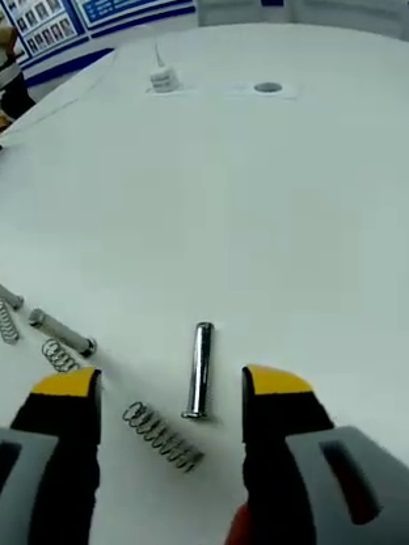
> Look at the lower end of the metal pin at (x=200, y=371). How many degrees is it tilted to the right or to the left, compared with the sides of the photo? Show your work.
Ends: lower (x=195, y=419); upper (x=204, y=322)
Result: 5° left
